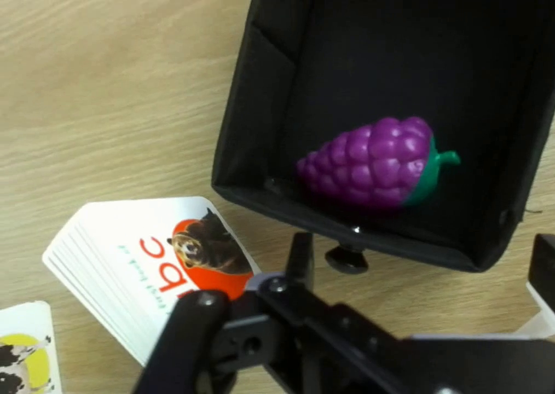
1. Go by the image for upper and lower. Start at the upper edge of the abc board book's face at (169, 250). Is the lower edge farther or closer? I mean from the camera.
Closer.
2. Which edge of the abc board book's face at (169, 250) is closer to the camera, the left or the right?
Left.
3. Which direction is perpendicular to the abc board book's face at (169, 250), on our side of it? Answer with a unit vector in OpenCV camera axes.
[0.71, -0.62, -0.34]
